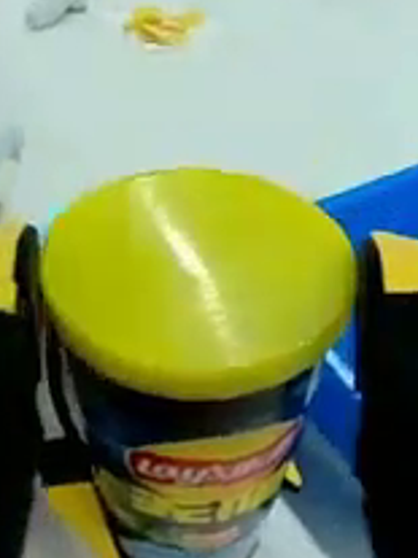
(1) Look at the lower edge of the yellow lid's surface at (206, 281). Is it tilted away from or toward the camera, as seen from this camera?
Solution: toward the camera
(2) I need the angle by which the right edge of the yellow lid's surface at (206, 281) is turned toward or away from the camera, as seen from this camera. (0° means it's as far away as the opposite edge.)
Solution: away from the camera by 5 degrees
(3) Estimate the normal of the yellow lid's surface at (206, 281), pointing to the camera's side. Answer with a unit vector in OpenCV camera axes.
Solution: (0.07, -0.63, -0.78)
